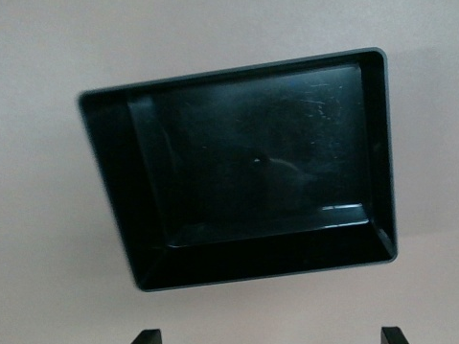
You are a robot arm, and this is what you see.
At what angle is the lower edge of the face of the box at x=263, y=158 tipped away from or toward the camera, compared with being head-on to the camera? Away from the camera by 13°
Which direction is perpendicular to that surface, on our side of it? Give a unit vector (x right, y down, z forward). [-0.17, 0.26, -0.95]
